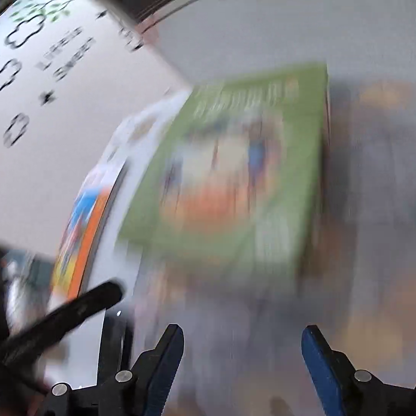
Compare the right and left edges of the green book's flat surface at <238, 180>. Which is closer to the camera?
the right edge

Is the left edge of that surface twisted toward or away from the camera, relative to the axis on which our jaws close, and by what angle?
21 degrees away from the camera

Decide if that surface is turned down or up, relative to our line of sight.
up

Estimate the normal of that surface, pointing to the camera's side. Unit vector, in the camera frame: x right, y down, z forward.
x=-0.47, y=-0.46, z=-0.76

